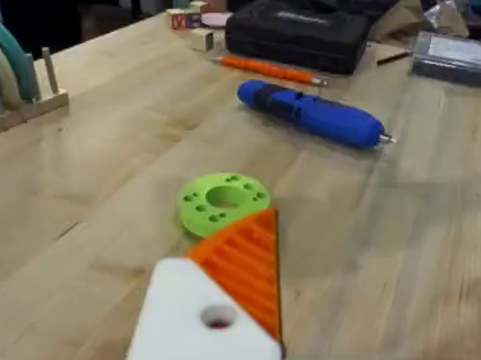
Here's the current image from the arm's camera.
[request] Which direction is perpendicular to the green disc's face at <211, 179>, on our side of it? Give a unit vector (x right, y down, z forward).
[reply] [0.03, -0.83, -0.55]
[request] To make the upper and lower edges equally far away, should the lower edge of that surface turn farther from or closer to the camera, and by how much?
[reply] turn it 57° farther from the camera
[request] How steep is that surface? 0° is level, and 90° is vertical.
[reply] 1°
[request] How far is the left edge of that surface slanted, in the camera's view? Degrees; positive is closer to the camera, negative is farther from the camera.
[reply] 0
